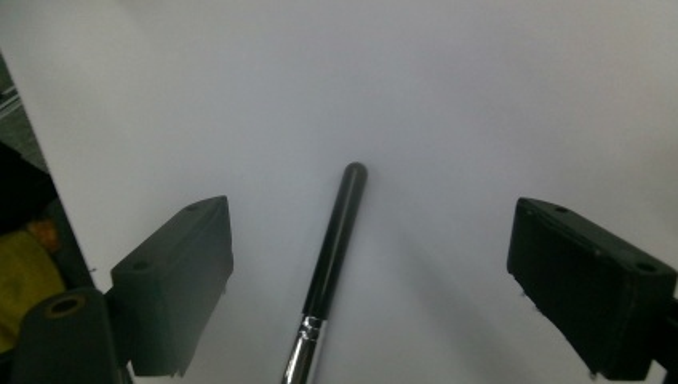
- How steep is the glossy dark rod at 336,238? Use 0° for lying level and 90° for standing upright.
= 2°.
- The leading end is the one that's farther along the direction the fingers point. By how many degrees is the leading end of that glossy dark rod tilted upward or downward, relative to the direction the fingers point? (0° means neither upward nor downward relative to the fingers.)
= 60° upward.
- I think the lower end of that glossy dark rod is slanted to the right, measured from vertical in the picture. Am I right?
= No.
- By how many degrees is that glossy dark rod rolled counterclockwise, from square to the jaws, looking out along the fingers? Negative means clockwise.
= -19
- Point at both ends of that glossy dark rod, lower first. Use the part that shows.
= 313,317 and 359,163
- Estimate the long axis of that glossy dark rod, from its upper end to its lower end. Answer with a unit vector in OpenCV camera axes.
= [-0.29, 0.94, -0.20]
